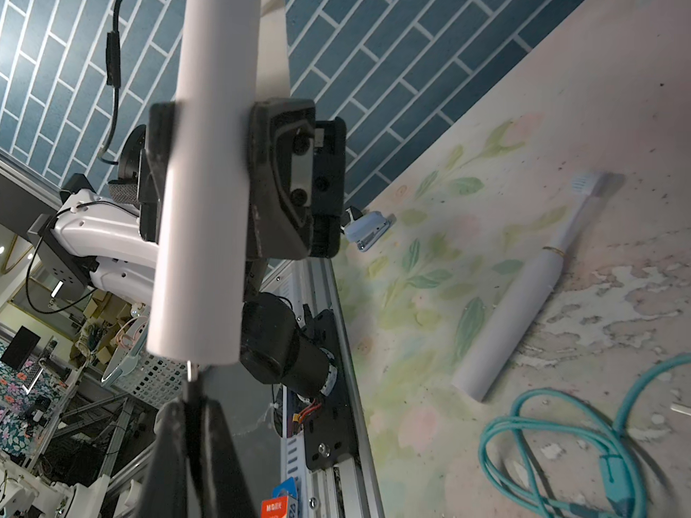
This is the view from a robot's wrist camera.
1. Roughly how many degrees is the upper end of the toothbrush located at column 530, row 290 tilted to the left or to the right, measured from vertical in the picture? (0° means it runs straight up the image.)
32° right.
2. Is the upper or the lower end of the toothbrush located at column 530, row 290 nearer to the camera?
Lower.
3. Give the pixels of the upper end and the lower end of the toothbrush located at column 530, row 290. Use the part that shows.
column 604, row 173 and column 465, row 393
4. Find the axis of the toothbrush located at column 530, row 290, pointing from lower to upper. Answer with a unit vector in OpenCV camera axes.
x=0.55, y=-0.81, z=0.20
